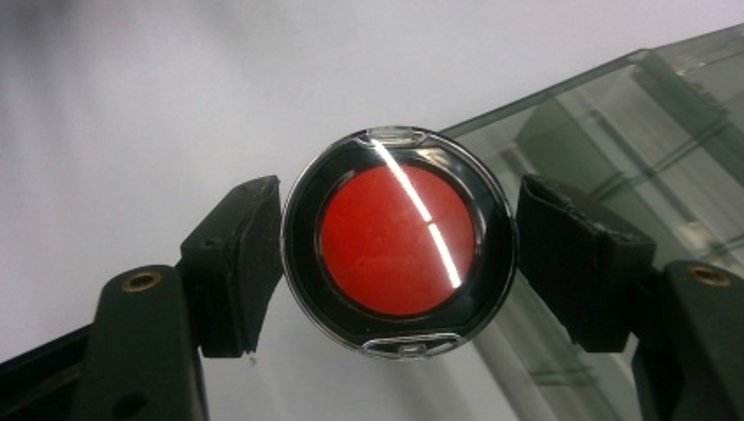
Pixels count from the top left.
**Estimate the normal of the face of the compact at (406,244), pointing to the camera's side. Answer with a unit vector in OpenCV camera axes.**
[-0.01, -0.19, -0.98]

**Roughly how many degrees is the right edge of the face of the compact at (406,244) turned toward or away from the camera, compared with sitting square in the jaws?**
1° toward the camera

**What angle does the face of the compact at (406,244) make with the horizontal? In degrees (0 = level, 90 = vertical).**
15°

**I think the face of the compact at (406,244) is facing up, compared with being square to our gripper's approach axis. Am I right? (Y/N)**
Y

